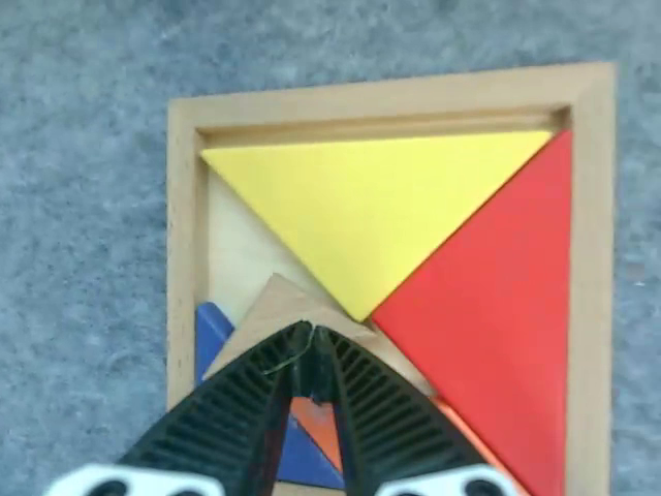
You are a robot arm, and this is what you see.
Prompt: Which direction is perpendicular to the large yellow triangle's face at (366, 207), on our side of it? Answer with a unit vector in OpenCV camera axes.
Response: x=-0.27, y=-0.02, z=-0.96

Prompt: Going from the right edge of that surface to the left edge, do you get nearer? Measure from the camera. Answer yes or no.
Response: No

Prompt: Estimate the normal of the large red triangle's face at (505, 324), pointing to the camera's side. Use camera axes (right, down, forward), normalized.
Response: x=-0.25, y=0.00, z=-0.97

